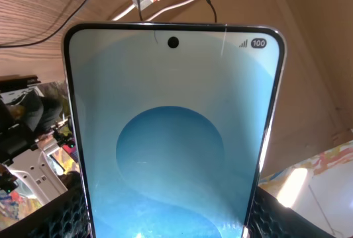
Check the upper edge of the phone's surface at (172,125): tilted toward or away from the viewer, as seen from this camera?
toward the viewer
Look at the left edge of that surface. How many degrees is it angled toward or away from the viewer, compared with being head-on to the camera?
0 degrees
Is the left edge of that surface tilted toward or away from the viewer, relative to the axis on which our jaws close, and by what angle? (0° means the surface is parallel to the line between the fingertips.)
0 degrees
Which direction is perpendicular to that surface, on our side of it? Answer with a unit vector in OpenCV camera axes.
(0.02, 0.33, -0.94)
